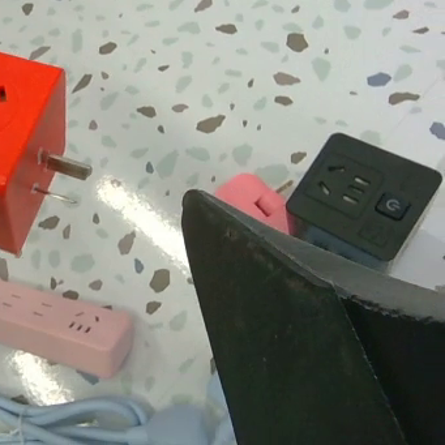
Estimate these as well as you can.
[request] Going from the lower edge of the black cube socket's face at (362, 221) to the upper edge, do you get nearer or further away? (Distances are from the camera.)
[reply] Further away
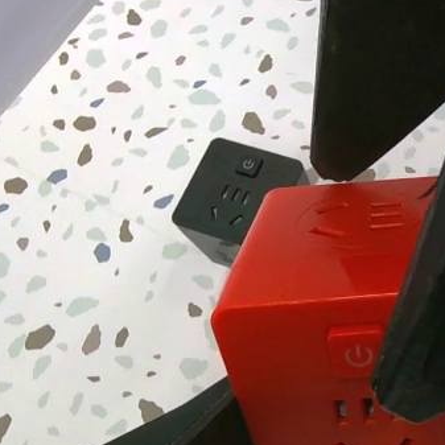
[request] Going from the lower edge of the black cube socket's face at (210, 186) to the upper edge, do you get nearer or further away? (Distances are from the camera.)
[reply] Further away
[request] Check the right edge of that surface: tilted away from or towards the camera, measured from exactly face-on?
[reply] Towards
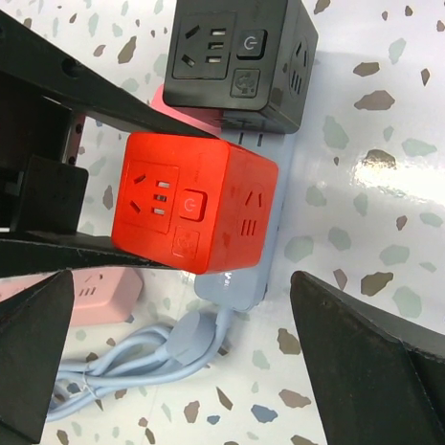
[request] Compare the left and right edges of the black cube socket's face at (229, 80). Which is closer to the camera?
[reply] Right
